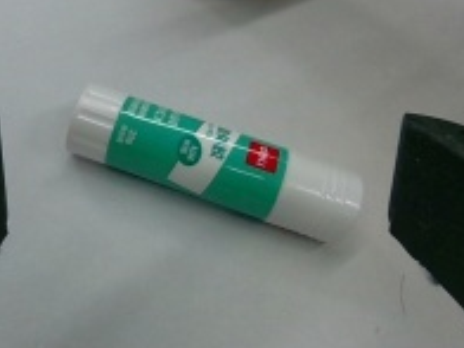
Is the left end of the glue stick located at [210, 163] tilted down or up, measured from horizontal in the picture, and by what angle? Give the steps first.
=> Ends: left [73, 114]; right [357, 215]
Result: 20° up
